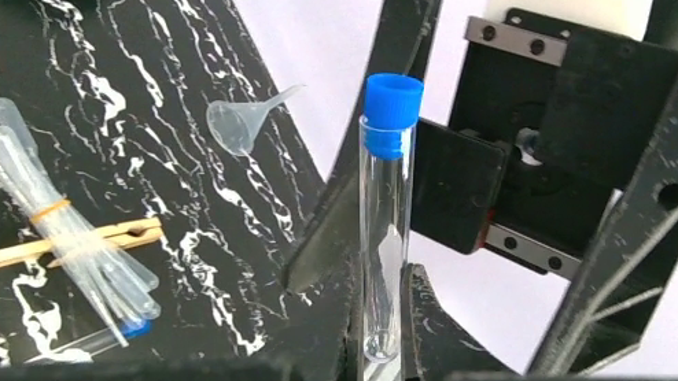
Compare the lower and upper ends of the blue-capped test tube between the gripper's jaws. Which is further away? the lower end
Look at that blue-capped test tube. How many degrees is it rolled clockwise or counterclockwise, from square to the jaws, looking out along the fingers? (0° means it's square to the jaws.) 1° clockwise
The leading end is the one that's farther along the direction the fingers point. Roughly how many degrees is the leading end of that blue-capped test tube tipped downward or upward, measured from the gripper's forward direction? 74° upward
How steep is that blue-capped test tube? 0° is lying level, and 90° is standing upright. 35°
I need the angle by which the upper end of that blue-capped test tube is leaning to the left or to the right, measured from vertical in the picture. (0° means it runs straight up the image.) 2° to the right
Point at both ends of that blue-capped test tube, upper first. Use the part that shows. (390, 74) and (380, 362)
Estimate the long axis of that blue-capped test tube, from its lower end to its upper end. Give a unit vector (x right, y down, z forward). (-0.02, -0.85, -0.52)
